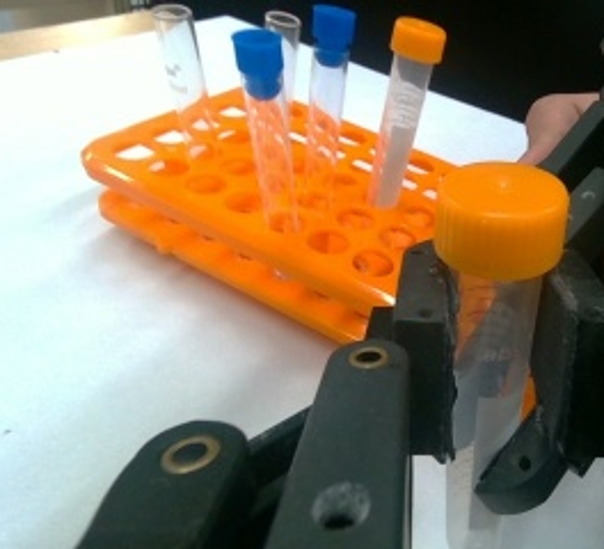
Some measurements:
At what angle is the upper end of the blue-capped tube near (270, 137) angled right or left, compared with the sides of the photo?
Left by 8°.

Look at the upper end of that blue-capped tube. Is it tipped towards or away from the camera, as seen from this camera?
Towards.

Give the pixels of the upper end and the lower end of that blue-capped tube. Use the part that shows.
(254, 30) and (284, 233)

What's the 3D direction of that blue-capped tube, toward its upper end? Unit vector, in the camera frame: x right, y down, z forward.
x=-0.09, y=-0.71, z=-0.70

